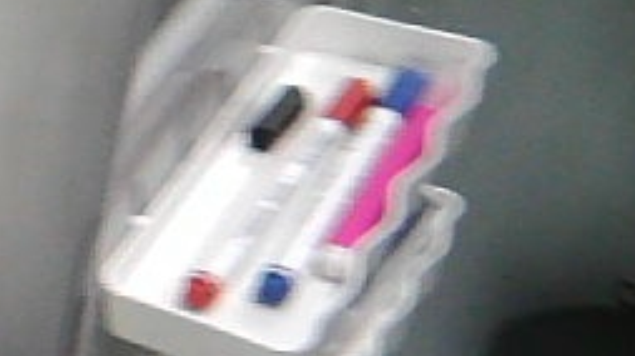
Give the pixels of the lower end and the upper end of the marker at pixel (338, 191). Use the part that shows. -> (262, 303) and (419, 71)
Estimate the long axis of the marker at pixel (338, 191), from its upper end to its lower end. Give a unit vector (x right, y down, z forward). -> x=-0.40, y=0.61, z=-0.68
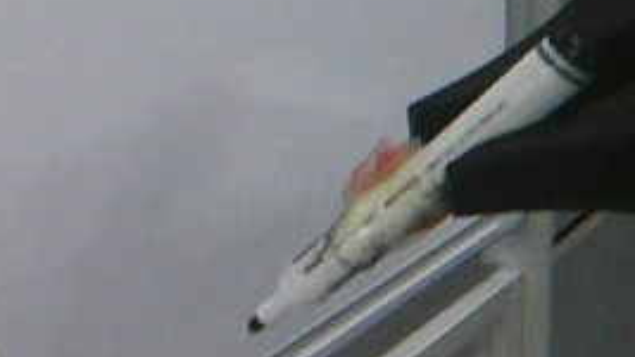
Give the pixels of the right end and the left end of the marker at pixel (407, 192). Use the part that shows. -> (575, 40) and (252, 333)
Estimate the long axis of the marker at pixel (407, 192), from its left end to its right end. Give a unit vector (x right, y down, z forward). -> x=0.63, y=-0.66, z=-0.41
